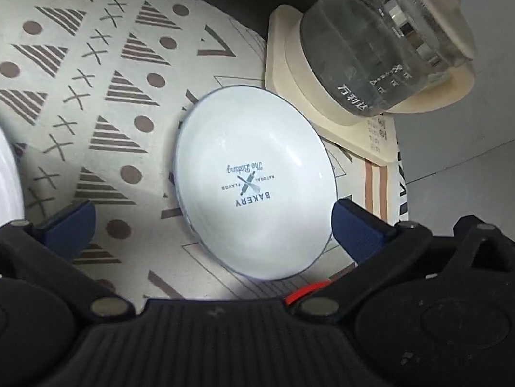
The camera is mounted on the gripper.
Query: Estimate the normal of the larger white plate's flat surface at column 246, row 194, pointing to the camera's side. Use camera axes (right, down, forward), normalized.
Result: (0.58, -0.21, -0.79)
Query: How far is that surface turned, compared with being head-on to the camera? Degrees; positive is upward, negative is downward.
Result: 14
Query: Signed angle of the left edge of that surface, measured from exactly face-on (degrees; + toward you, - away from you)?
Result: 34
